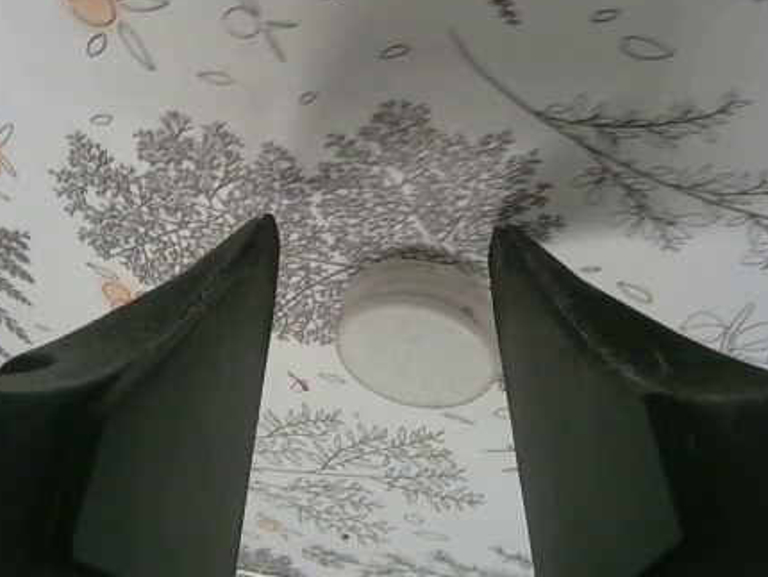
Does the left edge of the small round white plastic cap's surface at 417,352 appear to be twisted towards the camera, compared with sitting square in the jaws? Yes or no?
no
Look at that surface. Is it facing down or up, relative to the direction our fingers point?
up
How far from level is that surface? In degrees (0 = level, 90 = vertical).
3 deg
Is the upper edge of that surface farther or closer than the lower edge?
closer
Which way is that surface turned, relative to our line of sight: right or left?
left
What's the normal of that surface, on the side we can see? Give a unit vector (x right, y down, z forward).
(-0.23, 0.69, -0.68)
